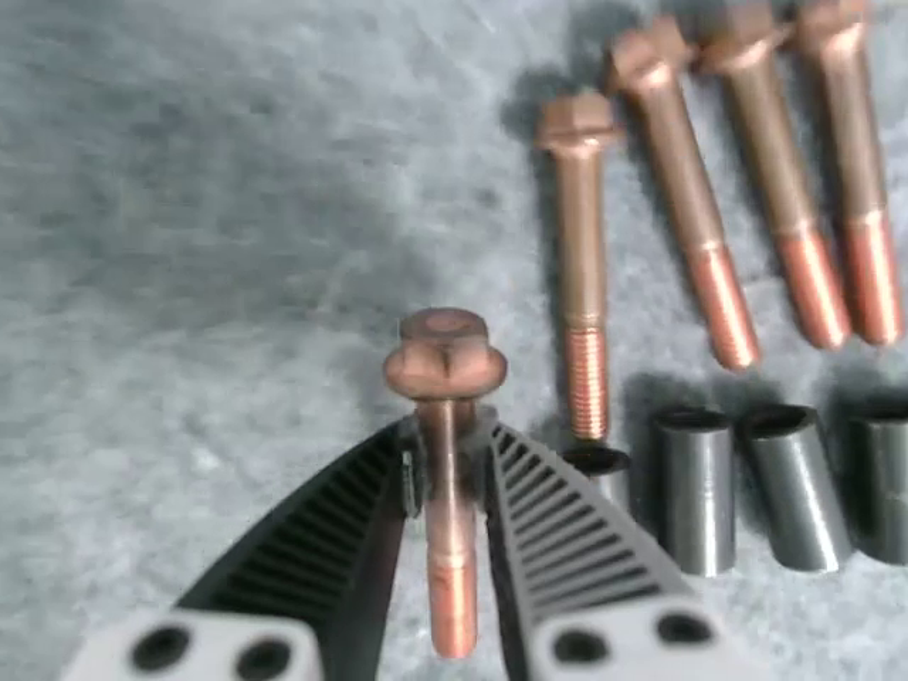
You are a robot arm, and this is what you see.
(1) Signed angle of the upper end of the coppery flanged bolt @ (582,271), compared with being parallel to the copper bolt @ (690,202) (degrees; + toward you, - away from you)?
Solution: -2
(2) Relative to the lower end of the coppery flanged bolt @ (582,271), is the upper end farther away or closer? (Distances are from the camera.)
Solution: Closer
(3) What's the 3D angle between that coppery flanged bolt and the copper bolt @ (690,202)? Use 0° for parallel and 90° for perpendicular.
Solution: 17 degrees
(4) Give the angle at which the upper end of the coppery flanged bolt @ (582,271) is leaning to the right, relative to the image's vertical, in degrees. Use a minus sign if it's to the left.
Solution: -2
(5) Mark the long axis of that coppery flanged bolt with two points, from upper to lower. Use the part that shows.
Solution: (576,94) and (589,439)
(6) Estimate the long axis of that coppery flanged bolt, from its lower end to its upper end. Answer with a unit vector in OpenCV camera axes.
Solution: (-0.10, -0.95, -0.29)
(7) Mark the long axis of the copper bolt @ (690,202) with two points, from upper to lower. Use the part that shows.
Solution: (637,27) and (741,369)
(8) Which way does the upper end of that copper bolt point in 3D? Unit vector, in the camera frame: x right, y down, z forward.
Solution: (-0.38, -0.89, -0.26)
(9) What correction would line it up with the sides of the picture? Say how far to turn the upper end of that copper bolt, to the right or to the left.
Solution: Turn it 17 degrees right
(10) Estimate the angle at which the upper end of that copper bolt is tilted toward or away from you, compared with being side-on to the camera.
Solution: 12 degrees toward
